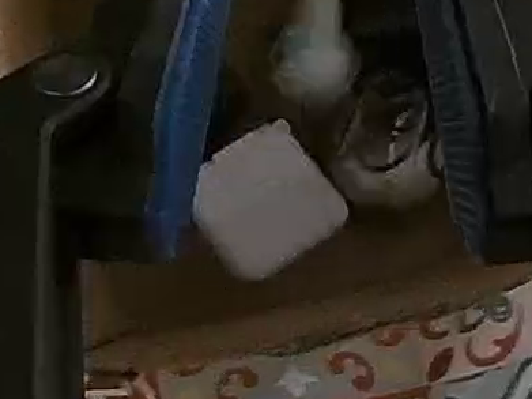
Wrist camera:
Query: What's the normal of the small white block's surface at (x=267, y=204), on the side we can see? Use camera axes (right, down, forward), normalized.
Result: [0.08, 0.03, -1.00]
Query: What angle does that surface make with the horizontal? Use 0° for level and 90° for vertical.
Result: 10 degrees
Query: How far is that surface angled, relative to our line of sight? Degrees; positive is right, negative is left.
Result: 5
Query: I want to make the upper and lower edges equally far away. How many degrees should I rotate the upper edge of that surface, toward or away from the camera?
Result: turn it away from the camera by 2 degrees
